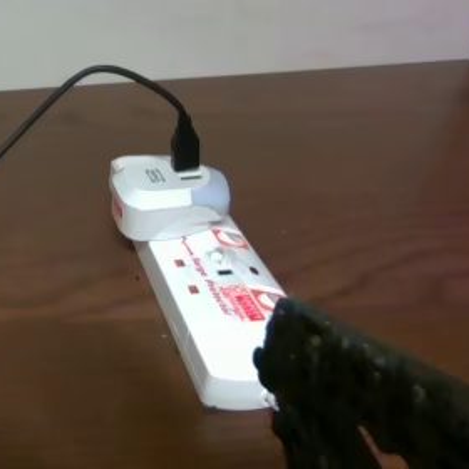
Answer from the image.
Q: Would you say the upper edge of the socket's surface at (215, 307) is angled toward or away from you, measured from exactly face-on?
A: Away
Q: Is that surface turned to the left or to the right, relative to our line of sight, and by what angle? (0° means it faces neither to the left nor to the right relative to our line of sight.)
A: 10 degrees right
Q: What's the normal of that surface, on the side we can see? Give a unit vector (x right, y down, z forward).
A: (0.13, -0.79, -0.60)
